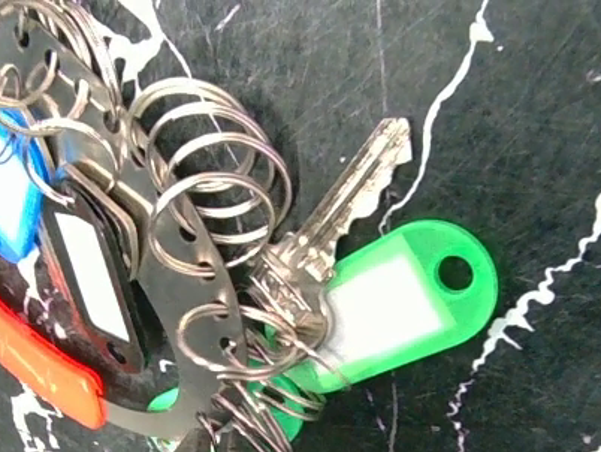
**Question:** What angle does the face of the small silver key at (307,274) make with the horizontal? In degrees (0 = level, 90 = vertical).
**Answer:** 13 deg

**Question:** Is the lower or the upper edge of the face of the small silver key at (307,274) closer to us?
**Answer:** upper

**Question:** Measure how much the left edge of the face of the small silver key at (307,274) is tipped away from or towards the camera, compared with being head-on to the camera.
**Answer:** 20 deg away

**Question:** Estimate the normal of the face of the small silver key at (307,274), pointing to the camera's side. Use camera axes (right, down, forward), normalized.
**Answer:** x=-0.34, y=0.15, z=-0.93

